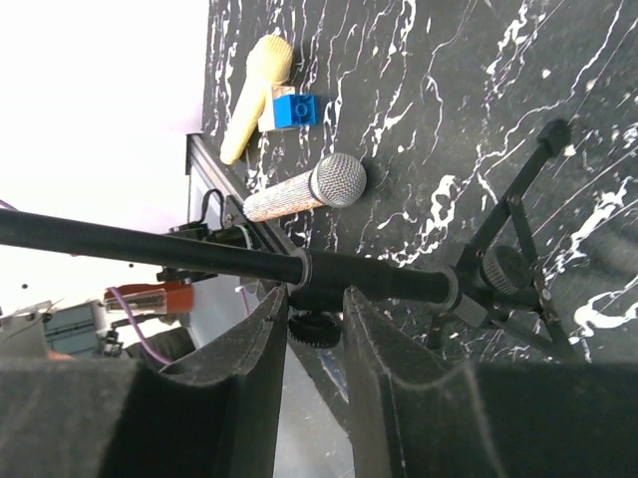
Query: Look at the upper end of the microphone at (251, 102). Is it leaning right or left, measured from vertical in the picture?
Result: right
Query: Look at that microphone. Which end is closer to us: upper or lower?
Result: the upper end
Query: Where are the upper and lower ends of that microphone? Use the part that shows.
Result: (279, 37) and (224, 163)
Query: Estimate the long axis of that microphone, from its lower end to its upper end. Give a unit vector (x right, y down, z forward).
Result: (0.41, -0.31, -0.86)
